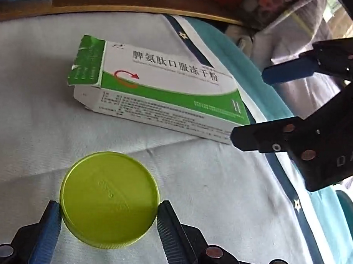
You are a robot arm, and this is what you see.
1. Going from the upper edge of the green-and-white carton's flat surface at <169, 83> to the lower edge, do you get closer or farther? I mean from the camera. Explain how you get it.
Normal (right, down, forward): x=0.43, y=-0.57, z=-0.71
Result: closer
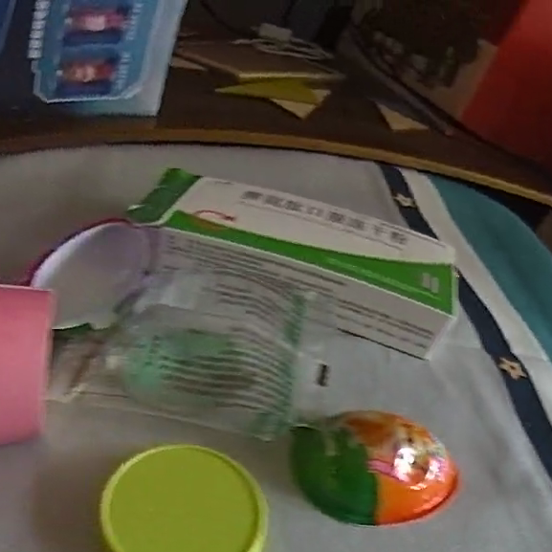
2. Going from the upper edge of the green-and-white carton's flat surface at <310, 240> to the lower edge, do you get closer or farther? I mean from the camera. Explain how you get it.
Normal (right, down, forward): x=0.23, y=-0.80, z=-0.56
Result: closer
